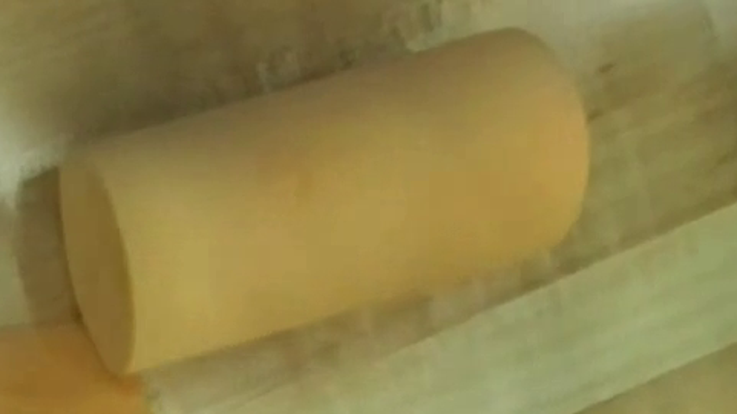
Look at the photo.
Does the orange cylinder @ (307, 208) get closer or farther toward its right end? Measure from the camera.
farther

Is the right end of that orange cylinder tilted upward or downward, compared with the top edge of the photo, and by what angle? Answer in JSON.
{"direction": "up", "degrees": 19}

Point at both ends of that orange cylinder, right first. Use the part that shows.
(584, 114) and (73, 287)

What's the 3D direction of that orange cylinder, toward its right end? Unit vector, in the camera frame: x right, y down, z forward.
[0.85, -0.25, 0.46]

